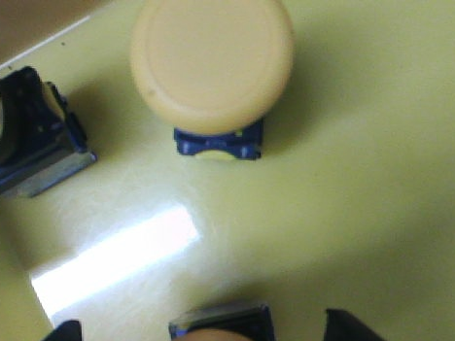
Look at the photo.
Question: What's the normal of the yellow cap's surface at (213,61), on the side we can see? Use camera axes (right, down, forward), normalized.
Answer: (-0.04, -0.06, -1.00)

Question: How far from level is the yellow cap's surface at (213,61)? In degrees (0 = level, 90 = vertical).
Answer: 3°

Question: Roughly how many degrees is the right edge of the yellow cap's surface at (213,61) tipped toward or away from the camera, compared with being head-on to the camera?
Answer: toward by 4°

